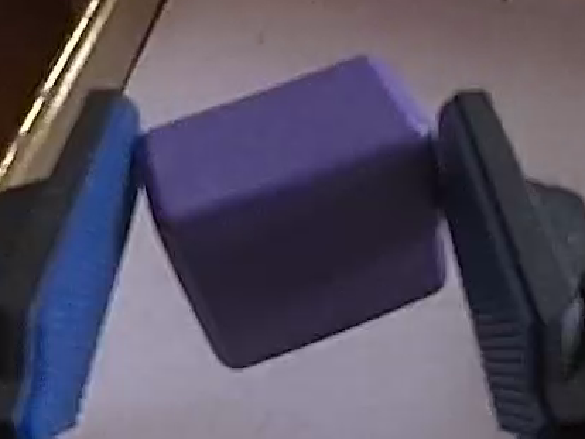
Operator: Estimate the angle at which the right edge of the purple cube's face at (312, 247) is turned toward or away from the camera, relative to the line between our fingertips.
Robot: Away from the camera by 14°.
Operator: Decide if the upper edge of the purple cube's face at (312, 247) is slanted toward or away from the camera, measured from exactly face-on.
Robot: Toward the camera.
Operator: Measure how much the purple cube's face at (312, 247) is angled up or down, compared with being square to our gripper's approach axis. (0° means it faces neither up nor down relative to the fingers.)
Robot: Down by 8°.
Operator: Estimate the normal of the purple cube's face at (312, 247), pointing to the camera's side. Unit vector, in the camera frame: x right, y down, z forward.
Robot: [0.26, 0.68, -0.68]
